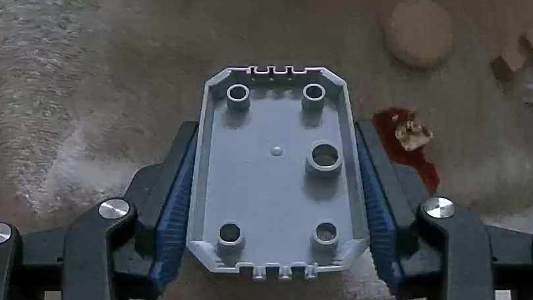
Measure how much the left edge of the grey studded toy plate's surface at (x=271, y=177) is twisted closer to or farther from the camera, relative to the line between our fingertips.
0 deg
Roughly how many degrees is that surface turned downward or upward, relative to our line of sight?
25 deg upward
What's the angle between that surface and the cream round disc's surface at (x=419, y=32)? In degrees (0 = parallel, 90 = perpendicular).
20 deg
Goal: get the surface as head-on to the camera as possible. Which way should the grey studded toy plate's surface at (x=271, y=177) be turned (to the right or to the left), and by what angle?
0 deg
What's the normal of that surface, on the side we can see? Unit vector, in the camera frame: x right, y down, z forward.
[-0.01, -0.48, -0.88]
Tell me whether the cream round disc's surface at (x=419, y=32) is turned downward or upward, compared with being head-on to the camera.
upward
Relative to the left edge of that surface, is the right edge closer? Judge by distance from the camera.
no
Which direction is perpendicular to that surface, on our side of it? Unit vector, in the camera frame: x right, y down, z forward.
[0.09, -0.16, -0.98]
